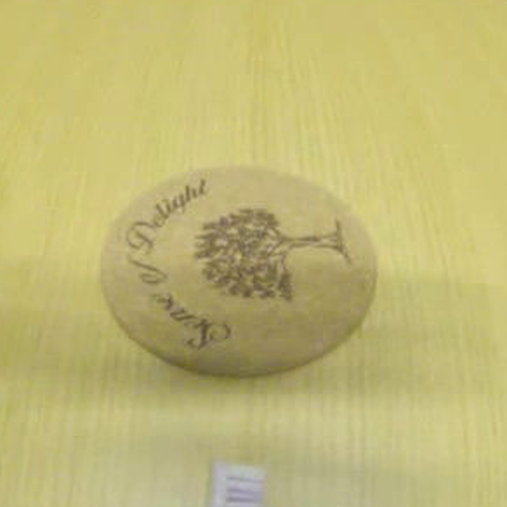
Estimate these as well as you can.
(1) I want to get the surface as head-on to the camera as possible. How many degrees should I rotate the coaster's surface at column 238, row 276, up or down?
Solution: turn it down by 33°
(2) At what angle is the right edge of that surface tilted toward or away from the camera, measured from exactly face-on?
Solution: away from the camera by 2°
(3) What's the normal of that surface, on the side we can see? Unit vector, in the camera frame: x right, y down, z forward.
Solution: [0.05, -0.58, -0.81]
